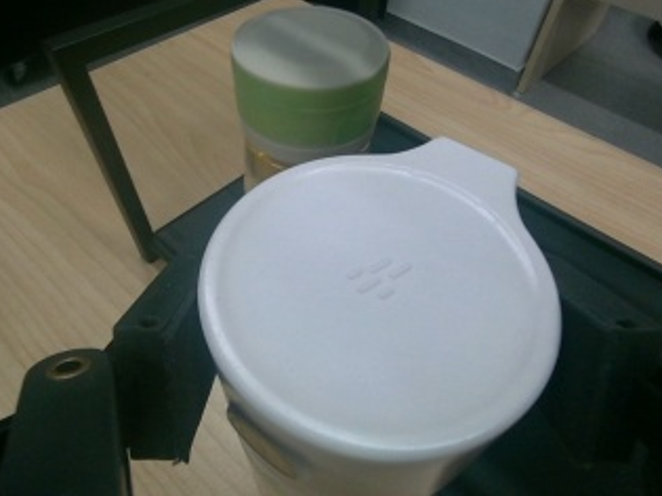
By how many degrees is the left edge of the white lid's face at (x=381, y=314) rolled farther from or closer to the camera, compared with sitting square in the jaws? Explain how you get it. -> Normal (right, down, forward): x=0.04, y=-0.64, z=-0.77
Line between the fingertips: x=1.00, y=0.01, z=0.03
Result: 1 degree closer to the camera
